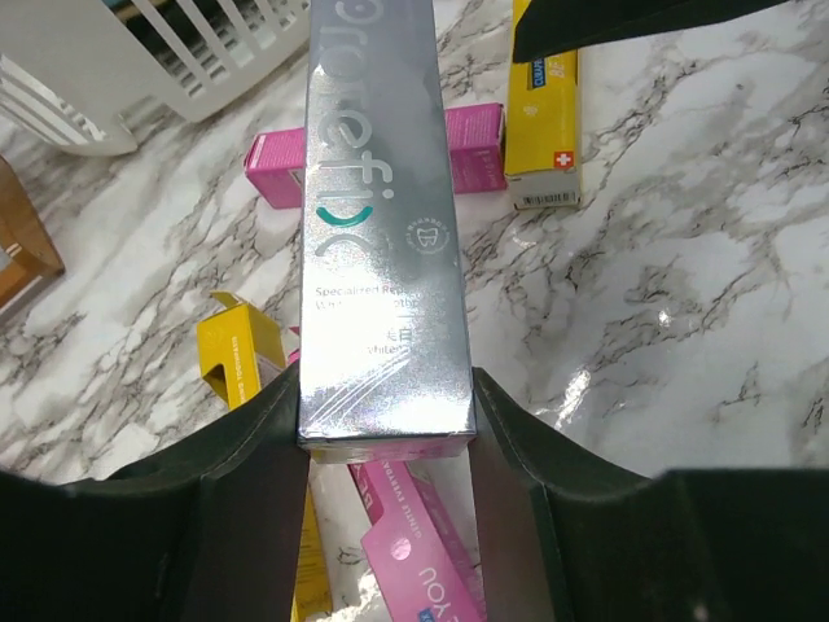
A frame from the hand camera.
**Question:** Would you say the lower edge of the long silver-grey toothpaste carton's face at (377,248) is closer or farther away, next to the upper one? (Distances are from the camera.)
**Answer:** closer

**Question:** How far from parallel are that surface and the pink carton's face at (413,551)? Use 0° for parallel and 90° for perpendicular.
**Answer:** 20°

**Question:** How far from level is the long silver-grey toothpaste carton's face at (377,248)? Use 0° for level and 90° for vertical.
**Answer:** 19°

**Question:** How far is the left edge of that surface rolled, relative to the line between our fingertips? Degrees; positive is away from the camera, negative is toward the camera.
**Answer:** -4

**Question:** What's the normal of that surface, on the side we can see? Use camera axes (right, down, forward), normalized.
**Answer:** (0.06, -0.41, -0.91)

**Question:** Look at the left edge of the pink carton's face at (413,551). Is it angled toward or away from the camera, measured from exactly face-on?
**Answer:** away

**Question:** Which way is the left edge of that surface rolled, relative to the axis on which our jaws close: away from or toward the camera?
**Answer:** away

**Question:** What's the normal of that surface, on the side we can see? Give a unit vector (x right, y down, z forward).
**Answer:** (-0.29, -0.39, -0.87)

